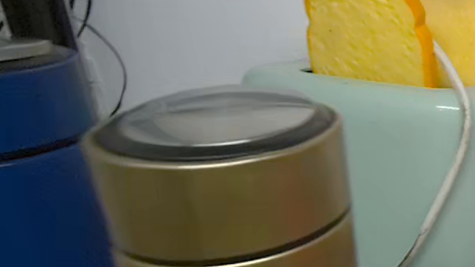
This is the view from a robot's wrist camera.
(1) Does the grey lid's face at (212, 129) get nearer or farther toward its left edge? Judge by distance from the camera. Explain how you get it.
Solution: Normal (right, down, forward): x=-0.17, y=-0.90, z=-0.39
Result: Farther.
